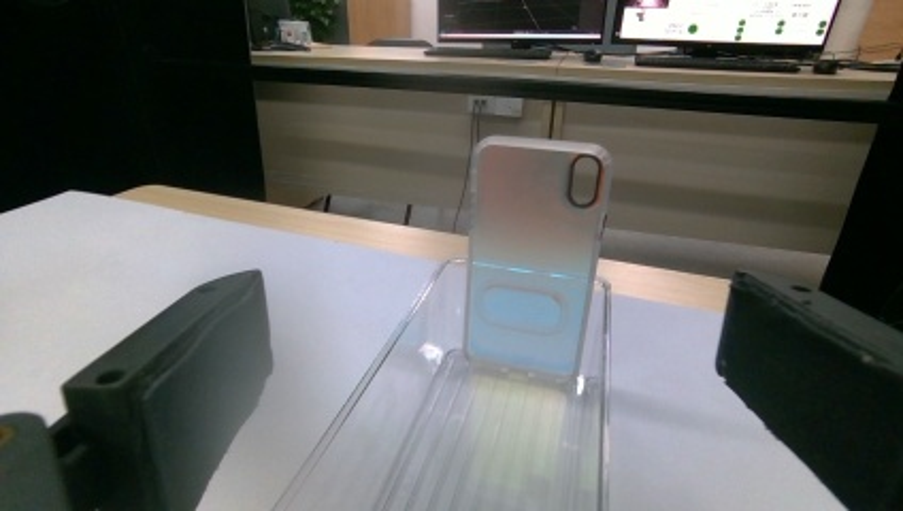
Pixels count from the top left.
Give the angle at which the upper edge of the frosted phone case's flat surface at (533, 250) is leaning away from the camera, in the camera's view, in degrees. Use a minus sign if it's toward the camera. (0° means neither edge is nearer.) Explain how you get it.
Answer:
Normal (right, down, forward): [-0.26, 0.44, -0.86]
Result: -25
